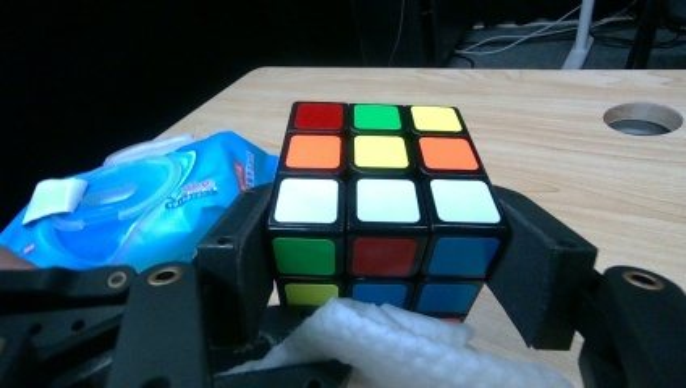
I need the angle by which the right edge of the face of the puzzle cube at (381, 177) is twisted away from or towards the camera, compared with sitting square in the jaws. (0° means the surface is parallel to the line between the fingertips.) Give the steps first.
Normal (right, down, forward): (0.05, -0.65, -0.76)
Line between the fingertips: (1.00, 0.01, 0.01)
Result: 2° away
